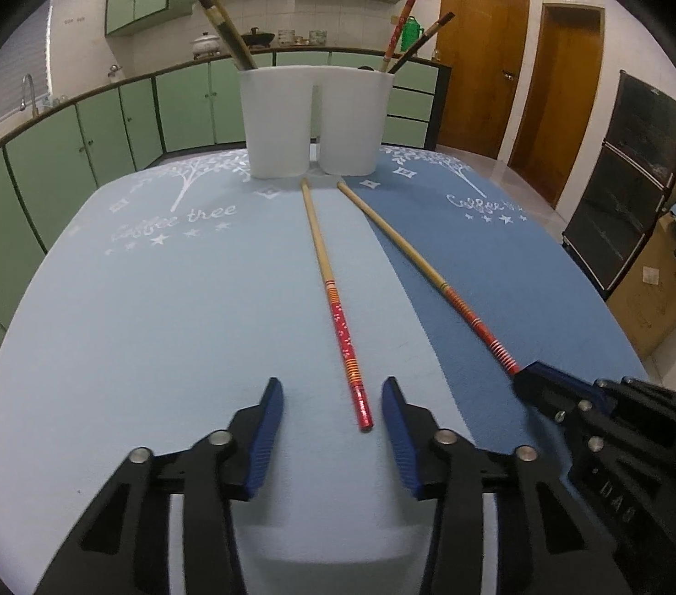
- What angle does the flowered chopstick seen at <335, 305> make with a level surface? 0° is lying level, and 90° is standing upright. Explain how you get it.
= Ends: upper <302, 179>; lower <368, 432>
Axis, lower to upper (right, down, forward): (-0.20, -0.74, 0.65)
Up: (0.08, -0.66, -0.74)
Result: 0°
